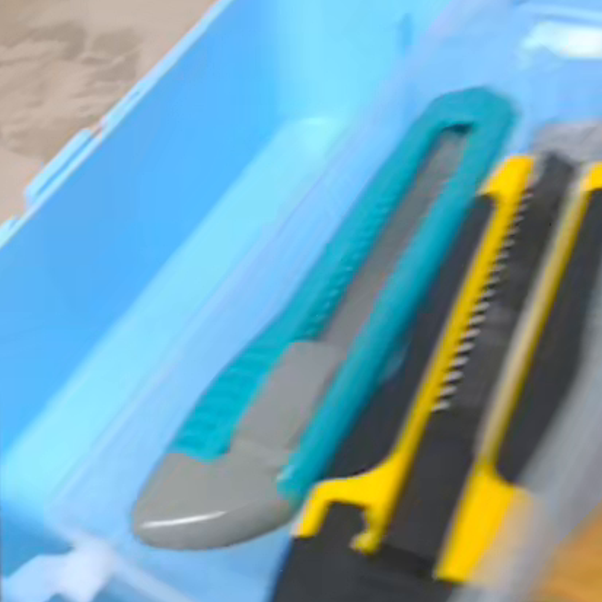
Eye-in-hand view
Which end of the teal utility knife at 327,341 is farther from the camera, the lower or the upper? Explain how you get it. Ends: upper 494,92; lower 175,568
Axis, lower to upper (right, down, forward): [0.46, -0.64, 0.62]
Result: the upper end
